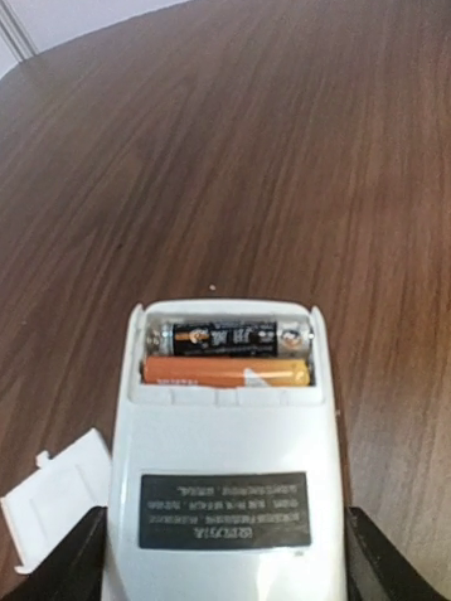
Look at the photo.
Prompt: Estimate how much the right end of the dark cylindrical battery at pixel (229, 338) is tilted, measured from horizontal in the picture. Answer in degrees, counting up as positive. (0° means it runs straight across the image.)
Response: 0

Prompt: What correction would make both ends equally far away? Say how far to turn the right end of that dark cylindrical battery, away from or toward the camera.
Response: 0 degrees

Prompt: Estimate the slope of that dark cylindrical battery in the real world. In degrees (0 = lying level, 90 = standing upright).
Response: 17 degrees

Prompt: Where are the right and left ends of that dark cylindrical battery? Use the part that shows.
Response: (311, 338) and (146, 338)

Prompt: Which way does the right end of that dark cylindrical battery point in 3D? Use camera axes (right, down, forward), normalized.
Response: [1.00, 0.00, -0.01]

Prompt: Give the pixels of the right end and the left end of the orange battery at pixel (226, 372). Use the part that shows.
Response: (309, 374) and (144, 369)

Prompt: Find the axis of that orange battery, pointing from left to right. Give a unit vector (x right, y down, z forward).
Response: [1.00, 0.03, -0.02]

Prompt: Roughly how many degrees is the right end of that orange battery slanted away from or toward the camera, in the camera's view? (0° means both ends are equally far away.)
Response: toward by 1 degree

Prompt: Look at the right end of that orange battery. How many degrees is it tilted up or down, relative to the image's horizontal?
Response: down by 2 degrees

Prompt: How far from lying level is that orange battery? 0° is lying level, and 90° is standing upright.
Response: 18 degrees

